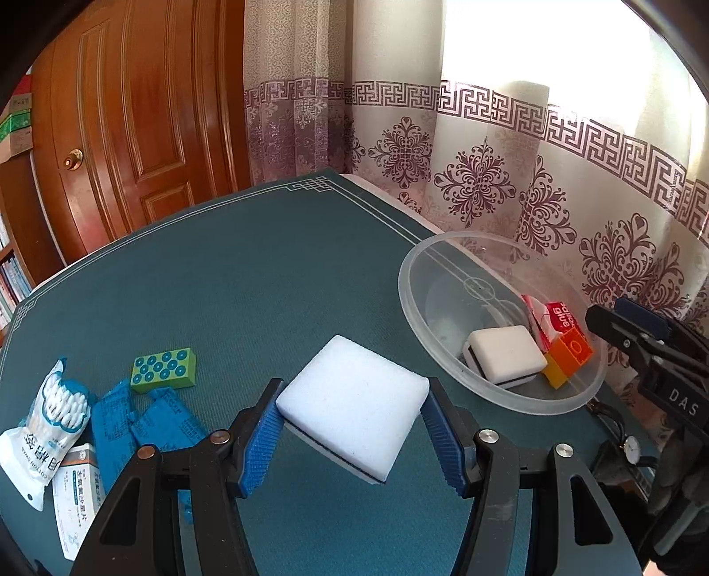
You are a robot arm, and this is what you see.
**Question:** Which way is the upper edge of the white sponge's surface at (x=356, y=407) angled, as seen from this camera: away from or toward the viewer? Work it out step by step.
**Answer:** Normal (right, down, forward): [0.07, -0.75, -0.66]
Result: Away

